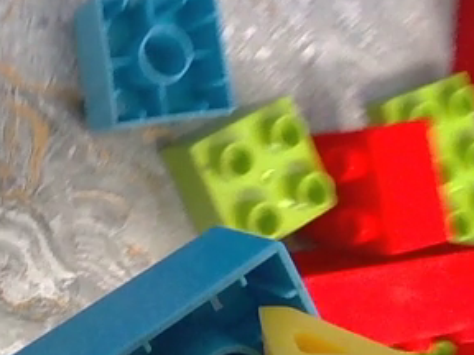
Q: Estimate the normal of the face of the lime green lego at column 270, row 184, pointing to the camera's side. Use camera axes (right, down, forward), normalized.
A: (0.47, -0.02, -0.88)
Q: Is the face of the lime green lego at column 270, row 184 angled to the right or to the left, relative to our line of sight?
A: Right.
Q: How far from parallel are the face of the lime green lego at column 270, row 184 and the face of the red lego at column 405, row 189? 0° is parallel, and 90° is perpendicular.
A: 1°.
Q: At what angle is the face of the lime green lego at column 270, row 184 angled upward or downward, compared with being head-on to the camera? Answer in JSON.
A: {"direction": "up", "degrees": 1}
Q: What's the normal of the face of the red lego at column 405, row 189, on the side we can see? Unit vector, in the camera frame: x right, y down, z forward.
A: (0.49, -0.01, -0.87)
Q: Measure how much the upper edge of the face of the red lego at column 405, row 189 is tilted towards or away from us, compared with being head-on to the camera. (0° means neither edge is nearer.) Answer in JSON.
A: {"direction": "away", "degrees": 1}
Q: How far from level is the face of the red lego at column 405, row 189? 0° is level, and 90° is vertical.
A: 2°.
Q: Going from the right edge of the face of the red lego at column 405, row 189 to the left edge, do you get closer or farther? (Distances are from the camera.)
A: Closer.
